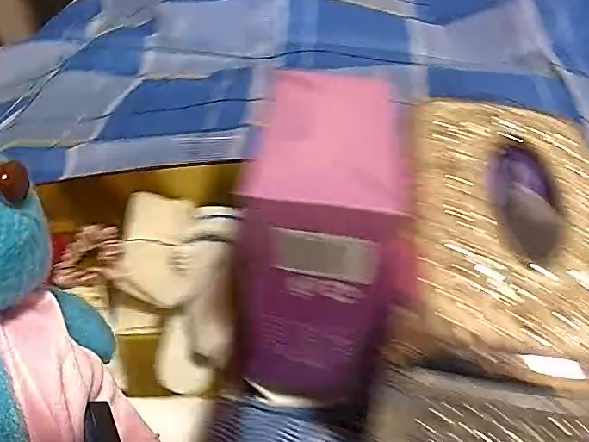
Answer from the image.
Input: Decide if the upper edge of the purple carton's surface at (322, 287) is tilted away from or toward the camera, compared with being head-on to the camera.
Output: toward
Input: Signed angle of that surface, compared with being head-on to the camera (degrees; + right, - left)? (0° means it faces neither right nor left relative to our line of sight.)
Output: -11
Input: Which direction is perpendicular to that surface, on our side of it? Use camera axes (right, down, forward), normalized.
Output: x=-0.15, y=0.64, z=-0.75
